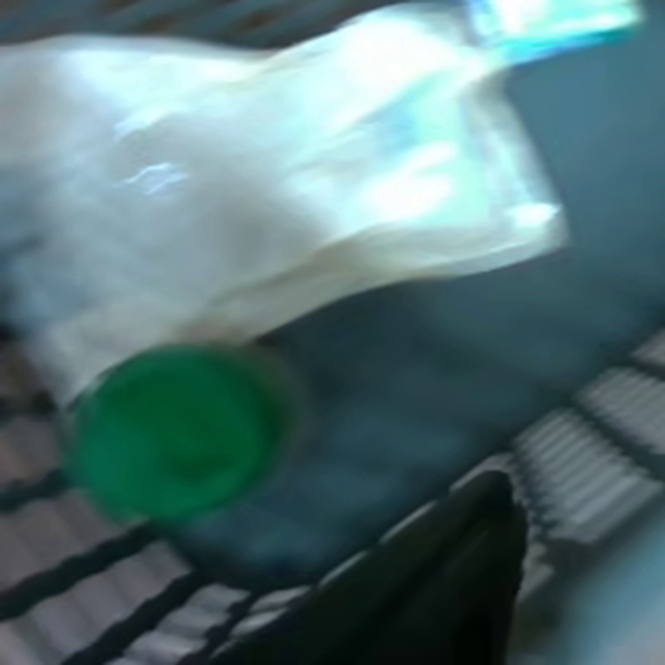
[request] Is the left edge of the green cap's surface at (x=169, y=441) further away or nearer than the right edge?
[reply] further away
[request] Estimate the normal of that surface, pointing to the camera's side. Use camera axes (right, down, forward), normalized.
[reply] (-0.17, -0.04, -0.99)
